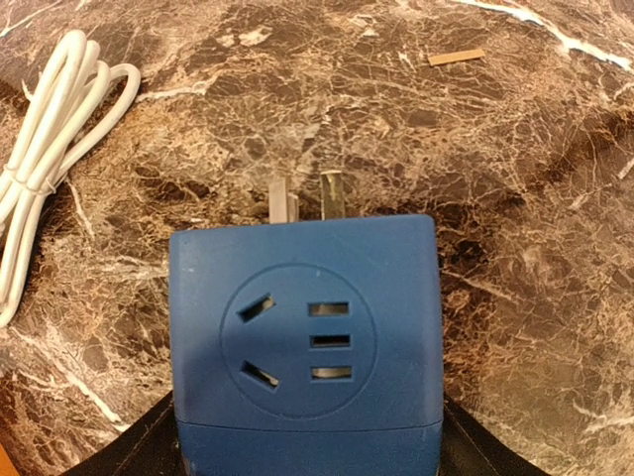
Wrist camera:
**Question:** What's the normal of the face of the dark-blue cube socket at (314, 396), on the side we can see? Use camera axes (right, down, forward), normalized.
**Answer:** (-0.08, -0.12, -0.99)

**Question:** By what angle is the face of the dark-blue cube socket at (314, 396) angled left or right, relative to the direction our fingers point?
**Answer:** 7 degrees left

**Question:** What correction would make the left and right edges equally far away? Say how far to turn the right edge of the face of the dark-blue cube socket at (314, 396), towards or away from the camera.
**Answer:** turn it 6 degrees away from the camera

